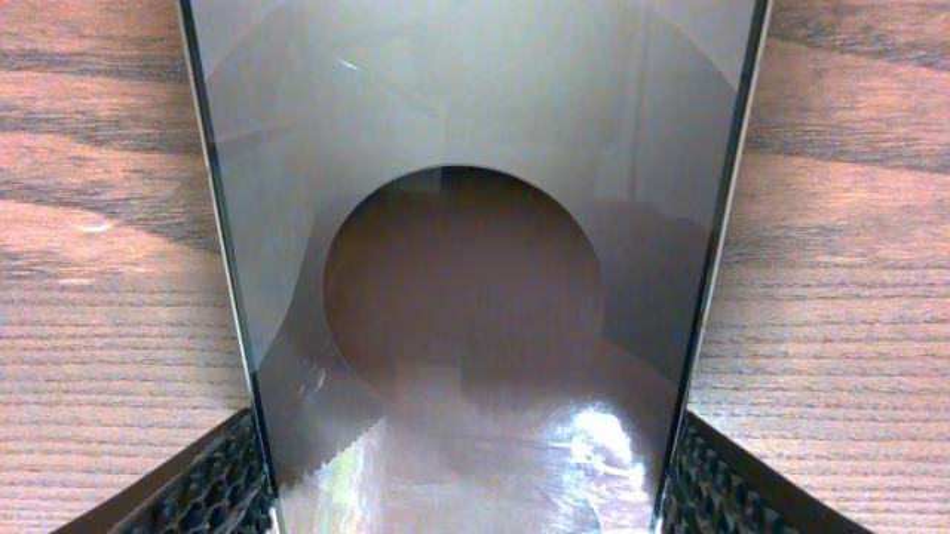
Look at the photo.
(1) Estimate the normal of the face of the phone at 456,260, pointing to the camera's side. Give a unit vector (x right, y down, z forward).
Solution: (-0.02, 0.35, -0.94)
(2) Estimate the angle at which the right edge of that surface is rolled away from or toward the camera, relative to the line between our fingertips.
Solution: toward by 1°
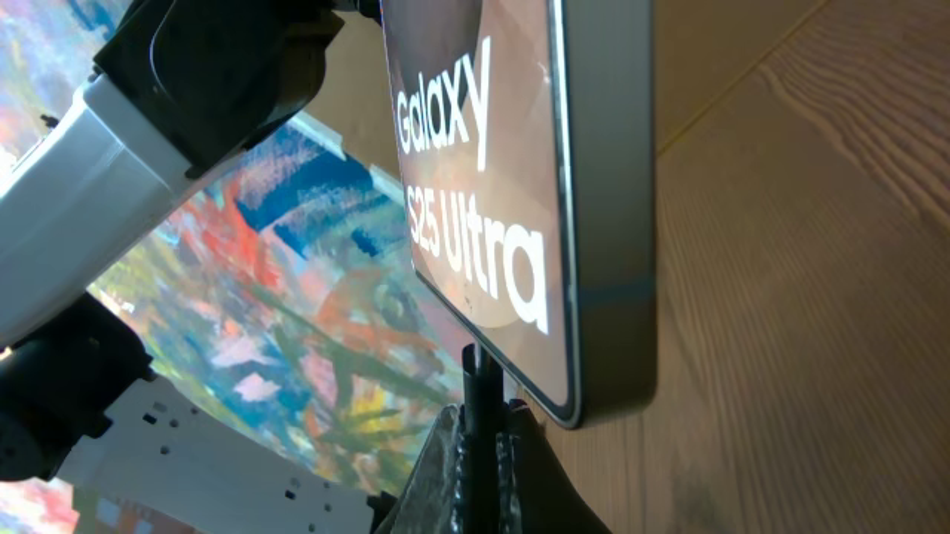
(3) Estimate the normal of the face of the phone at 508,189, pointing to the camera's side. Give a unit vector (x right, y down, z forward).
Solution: (-0.94, 0.15, -0.30)
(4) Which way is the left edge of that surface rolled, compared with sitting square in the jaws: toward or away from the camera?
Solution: away
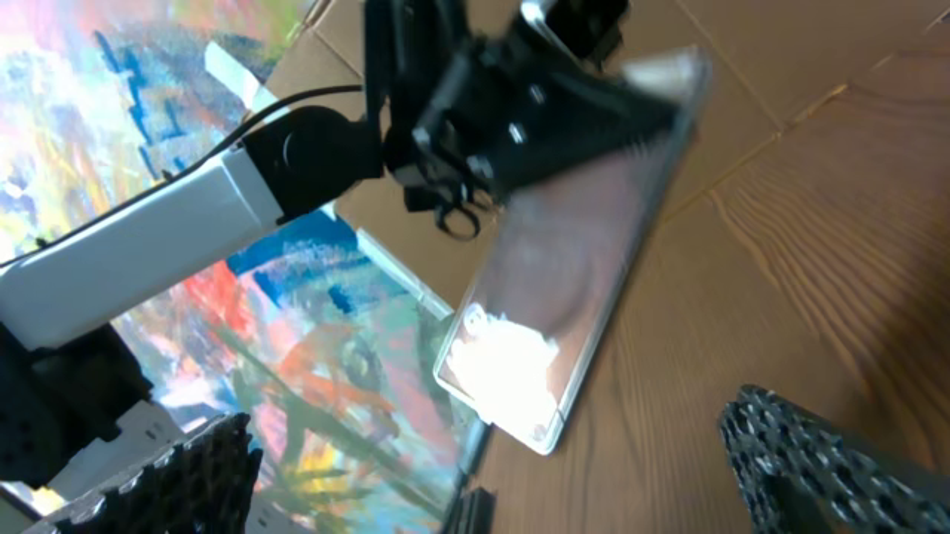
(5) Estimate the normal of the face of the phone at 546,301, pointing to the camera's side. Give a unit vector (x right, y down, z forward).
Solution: (-0.69, -0.34, -0.64)
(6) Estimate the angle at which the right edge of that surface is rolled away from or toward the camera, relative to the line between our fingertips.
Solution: toward by 44°
